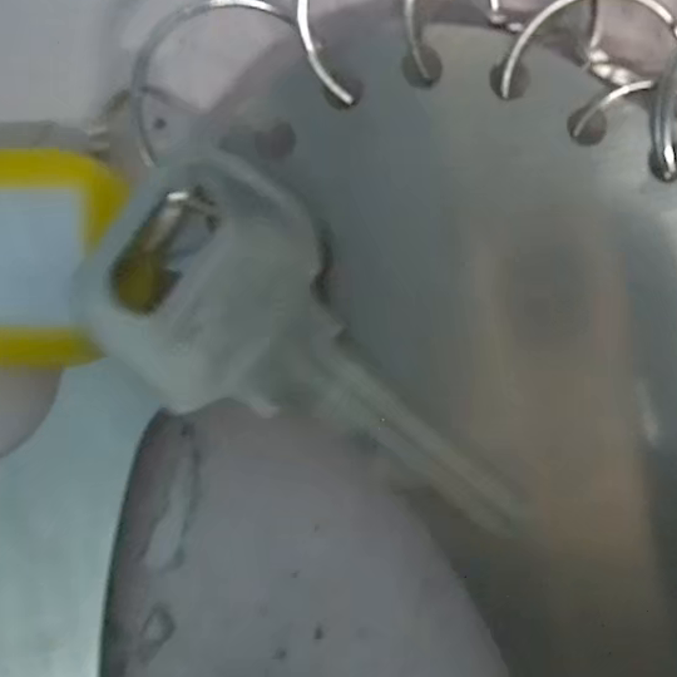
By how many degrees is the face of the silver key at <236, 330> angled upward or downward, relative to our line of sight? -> 7 degrees down
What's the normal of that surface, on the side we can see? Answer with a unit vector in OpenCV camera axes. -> (-0.06, 0.13, -0.99)
